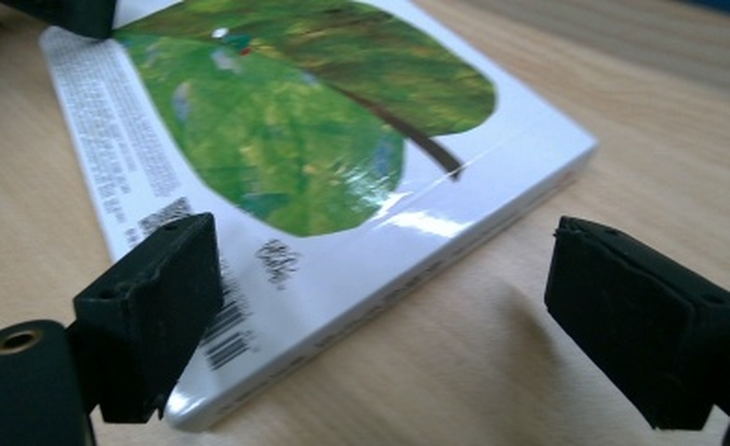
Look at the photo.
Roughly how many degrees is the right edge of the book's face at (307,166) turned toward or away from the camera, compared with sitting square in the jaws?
7 degrees toward

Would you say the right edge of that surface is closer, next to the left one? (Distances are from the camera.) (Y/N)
Y

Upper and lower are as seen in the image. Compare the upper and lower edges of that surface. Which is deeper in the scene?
upper

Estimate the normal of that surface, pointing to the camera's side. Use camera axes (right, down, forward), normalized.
(-0.08, -0.46, -0.88)

